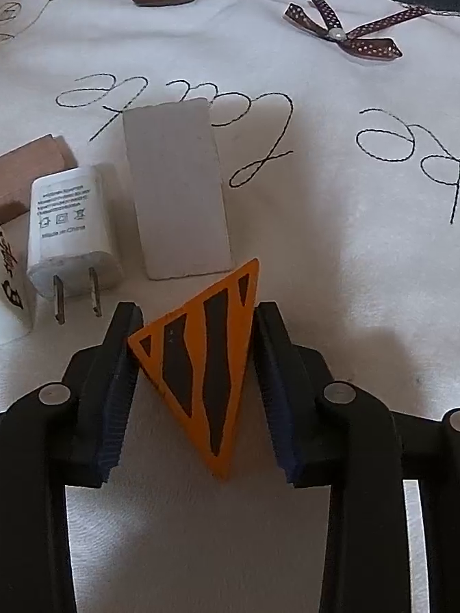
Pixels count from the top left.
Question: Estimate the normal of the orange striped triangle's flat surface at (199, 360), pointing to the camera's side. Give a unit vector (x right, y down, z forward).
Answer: (0.04, -0.30, -0.95)

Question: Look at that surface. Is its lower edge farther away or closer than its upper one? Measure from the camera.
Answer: closer

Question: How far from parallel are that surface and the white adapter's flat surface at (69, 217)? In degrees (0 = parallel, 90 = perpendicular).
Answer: 10°

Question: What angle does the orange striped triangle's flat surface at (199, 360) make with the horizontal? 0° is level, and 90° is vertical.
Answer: 9°

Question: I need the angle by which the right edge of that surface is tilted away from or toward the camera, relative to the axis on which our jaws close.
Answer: 2° toward the camera

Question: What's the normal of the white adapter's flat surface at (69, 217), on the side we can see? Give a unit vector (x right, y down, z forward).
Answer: (-0.03, -0.45, -0.89)

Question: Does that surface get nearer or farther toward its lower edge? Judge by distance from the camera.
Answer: nearer

